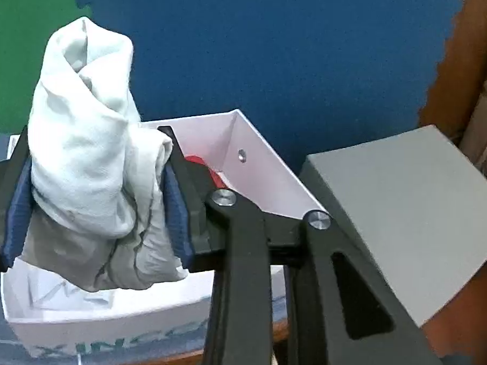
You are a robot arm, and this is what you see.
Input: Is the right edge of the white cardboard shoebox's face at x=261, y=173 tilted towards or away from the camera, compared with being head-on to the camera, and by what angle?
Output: 56° towards the camera
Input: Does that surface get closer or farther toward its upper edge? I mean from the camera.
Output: closer
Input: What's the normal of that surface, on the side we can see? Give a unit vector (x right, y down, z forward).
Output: x=-0.84, y=0.22, z=-0.49
